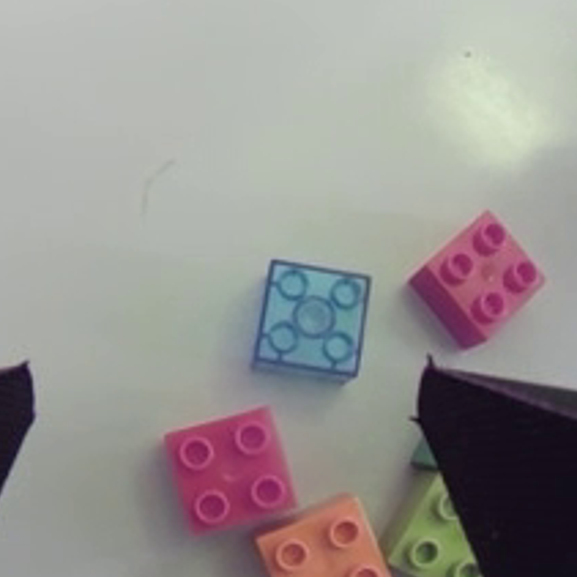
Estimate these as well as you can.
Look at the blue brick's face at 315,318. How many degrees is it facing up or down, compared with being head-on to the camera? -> Up by 13°.
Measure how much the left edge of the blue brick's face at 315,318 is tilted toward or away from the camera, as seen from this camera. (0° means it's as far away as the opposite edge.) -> Toward the camera by 9°.
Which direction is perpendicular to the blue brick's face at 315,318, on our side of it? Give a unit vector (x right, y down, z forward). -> (0.10, -0.27, -0.96)
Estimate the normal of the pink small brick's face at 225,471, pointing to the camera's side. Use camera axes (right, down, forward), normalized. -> (0.08, -0.26, -0.96)
